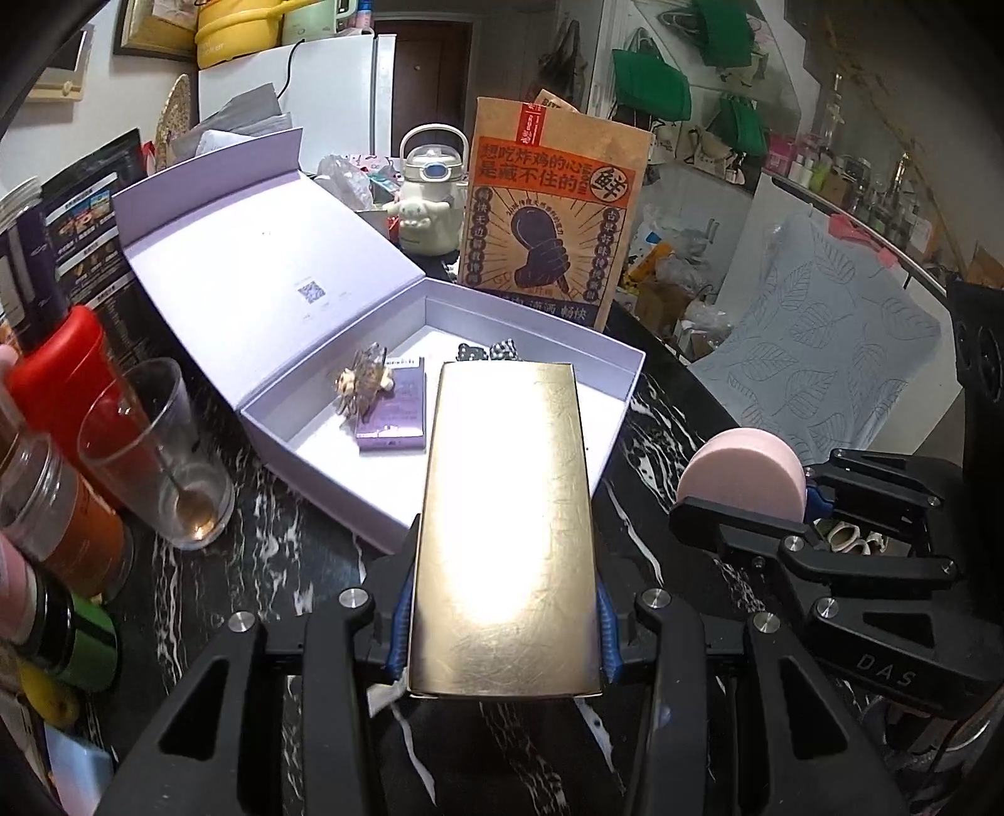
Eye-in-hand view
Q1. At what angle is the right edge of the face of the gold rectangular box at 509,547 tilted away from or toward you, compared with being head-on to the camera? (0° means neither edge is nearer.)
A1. 3° away

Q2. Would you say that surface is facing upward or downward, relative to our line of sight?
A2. up

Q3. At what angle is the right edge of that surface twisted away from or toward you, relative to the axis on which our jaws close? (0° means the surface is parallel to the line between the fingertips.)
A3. 1° away

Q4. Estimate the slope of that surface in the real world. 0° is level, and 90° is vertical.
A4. 9°

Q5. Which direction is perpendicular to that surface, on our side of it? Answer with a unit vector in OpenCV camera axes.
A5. (0.03, -0.60, -0.80)

